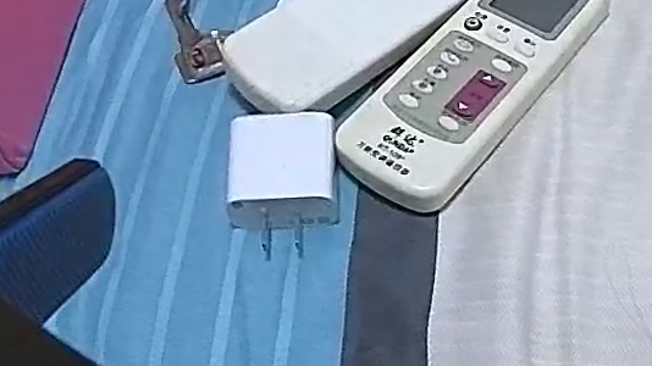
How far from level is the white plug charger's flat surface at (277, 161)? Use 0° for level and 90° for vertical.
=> 2°.
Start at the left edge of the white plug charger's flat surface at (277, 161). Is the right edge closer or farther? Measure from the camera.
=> Closer.
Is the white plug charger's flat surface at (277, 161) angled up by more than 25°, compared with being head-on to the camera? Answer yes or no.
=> Yes.
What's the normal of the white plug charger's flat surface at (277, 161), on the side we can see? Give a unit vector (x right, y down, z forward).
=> [-0.09, -0.52, -0.85]
